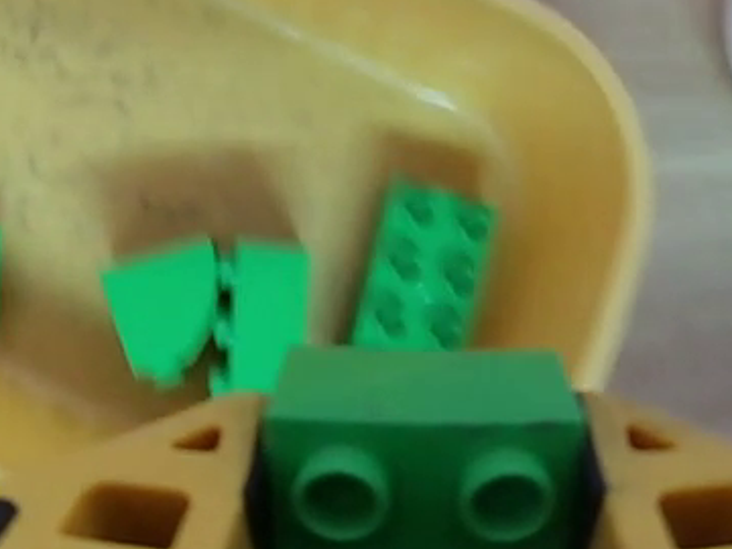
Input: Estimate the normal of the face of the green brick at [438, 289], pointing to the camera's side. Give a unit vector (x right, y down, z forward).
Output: x=0.15, y=0.01, z=-0.99
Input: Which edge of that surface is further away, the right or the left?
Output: right
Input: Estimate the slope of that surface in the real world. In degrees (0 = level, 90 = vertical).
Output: 1 degree
